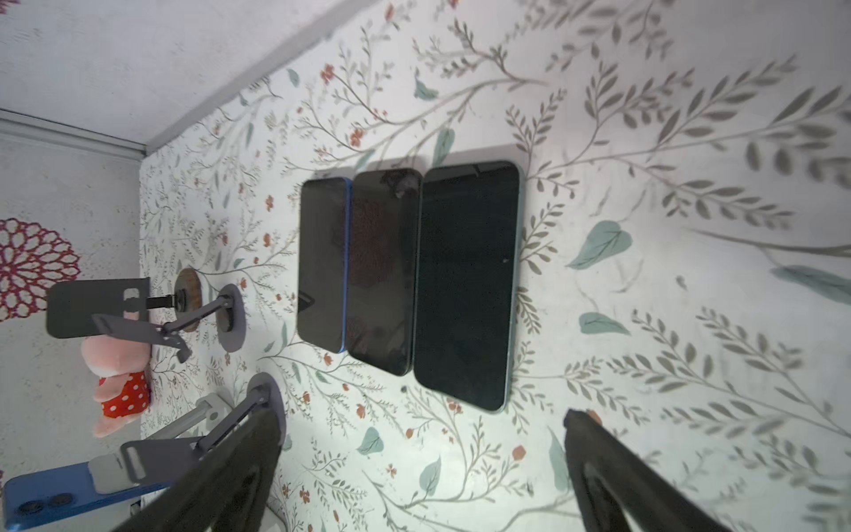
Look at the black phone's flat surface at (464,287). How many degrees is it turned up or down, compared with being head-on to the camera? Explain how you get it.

Normal (right, down, forward): [-0.57, 0.04, -0.82]
Result: 6° down

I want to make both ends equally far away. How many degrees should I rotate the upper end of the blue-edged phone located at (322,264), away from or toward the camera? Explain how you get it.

Ends: upper (323,175); lower (322,353)
Axis, lower to upper (right, down, forward): [0.02, -1.00, -0.07]
Result: turn it 4° away from the camera

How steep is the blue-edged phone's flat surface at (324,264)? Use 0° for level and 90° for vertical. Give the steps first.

Normal (right, down, forward): [-0.55, 0.05, -0.83]
Up: [-0.55, 0.02, -0.83]
Result: 2°

